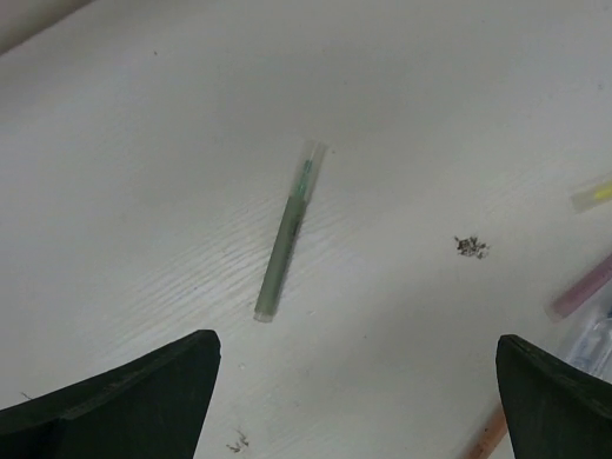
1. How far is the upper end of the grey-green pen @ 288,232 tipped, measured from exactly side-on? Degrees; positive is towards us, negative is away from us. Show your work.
Ends: upper 318,141; lower 260,321
Axis, lower to upper (right, down, forward): [0.31, -0.95, 0.10]
Result: -5
